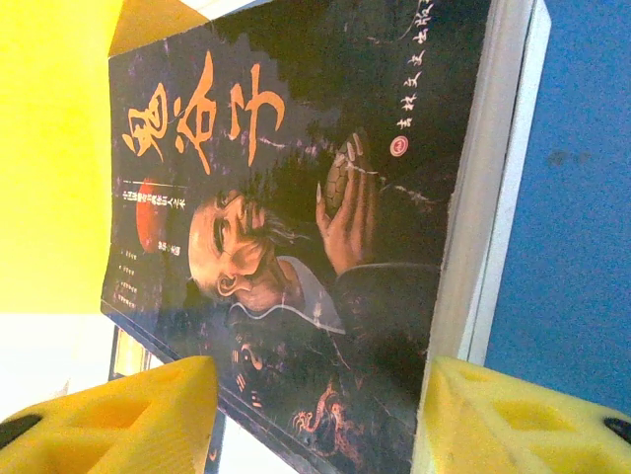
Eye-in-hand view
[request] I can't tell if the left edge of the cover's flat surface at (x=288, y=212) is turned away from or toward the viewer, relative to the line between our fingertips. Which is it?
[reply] Away
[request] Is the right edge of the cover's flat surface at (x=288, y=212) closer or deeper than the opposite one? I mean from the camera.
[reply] Closer
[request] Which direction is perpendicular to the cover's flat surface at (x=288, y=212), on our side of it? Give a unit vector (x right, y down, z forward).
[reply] x=-0.69, y=0.01, z=-0.72
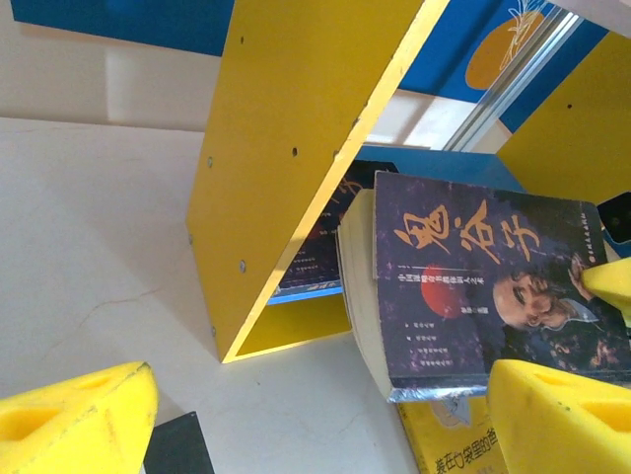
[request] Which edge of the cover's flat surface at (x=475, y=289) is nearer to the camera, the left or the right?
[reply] Left
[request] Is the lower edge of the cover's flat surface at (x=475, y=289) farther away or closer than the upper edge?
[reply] Closer
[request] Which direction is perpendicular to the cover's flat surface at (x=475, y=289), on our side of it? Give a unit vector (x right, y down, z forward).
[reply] x=0.28, y=-0.32, z=-0.91
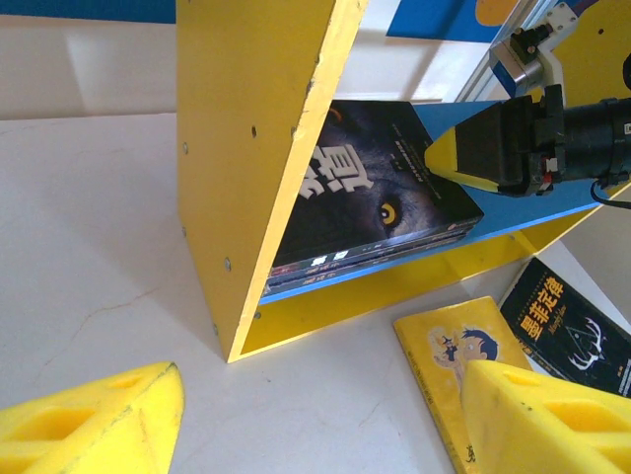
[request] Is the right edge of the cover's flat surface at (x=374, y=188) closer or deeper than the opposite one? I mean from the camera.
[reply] Deeper
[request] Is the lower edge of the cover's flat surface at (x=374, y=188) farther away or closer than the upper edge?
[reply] Closer
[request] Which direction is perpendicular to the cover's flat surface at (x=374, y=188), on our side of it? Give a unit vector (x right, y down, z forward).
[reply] x=0.30, y=-0.49, z=-0.82
